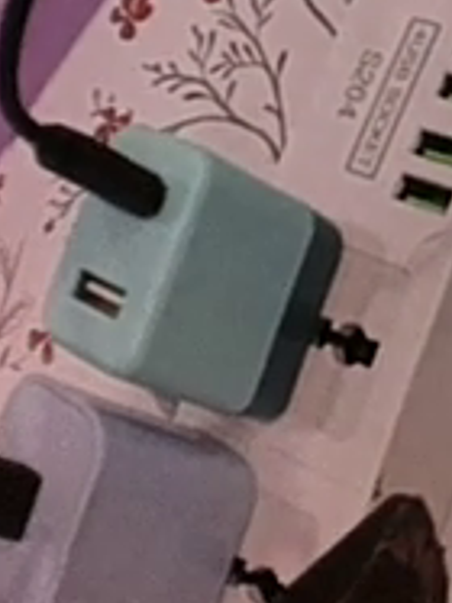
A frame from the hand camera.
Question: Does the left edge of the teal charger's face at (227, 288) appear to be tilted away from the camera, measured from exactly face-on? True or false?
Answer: false

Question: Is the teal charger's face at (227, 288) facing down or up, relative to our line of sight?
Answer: down

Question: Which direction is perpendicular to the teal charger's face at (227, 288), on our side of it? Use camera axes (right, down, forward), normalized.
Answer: [0.70, 0.29, -0.65]

